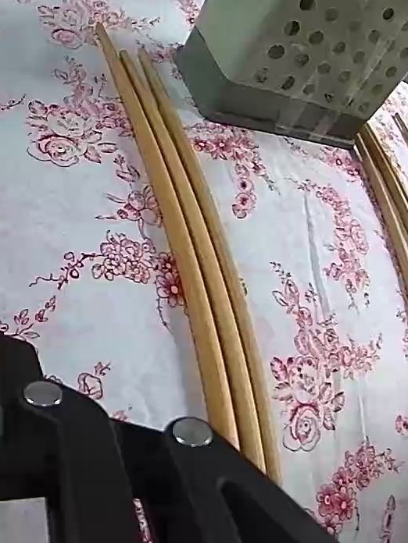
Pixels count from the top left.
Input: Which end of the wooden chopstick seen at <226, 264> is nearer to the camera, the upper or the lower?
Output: lower
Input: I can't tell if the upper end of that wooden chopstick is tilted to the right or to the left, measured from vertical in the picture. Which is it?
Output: left
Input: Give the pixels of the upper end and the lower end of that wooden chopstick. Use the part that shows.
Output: <138, 50> and <275, 487>
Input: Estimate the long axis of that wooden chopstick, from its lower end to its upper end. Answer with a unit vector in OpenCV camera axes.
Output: [-0.29, -0.88, 0.38]
